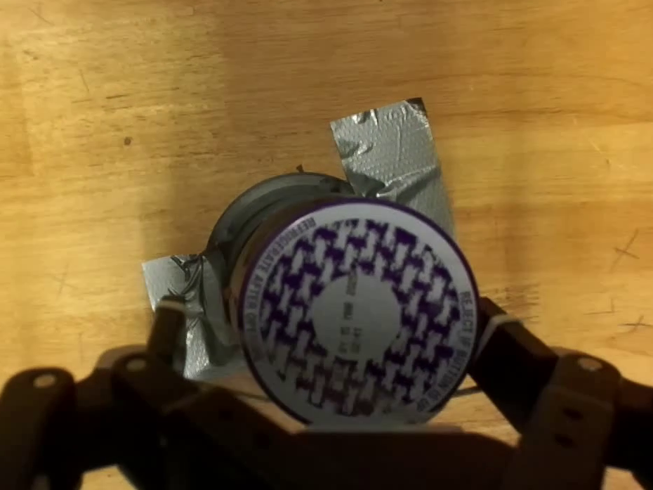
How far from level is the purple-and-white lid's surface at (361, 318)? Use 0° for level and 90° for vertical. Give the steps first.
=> Normal (right, down, forward): x=0.17, y=0.13, z=-0.98
Up: x=0.16, y=0.08, z=-0.98
Result: 3 degrees
